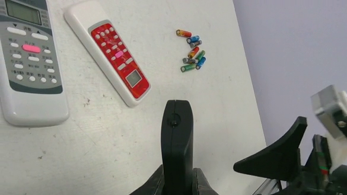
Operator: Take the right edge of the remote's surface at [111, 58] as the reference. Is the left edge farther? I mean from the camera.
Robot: No
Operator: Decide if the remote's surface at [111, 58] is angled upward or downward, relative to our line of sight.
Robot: Upward
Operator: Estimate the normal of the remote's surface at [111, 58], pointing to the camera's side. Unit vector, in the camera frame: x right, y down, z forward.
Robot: (0.76, -0.28, -0.59)
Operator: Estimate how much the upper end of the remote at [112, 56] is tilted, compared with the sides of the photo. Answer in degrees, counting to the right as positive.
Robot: -34
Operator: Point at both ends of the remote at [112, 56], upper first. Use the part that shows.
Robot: [76, 2] and [142, 101]
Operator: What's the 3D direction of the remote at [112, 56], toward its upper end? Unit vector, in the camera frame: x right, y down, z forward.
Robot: (-0.50, -0.83, -0.25)
